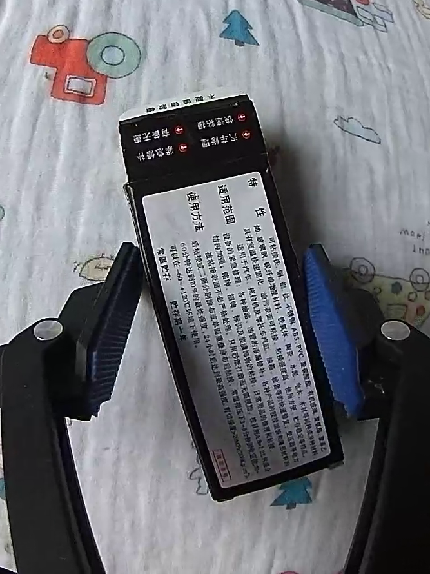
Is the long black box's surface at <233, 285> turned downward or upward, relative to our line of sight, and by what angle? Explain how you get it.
Normal (right, down, forward): [0.09, 0.07, -0.99]
Result: 4 degrees down

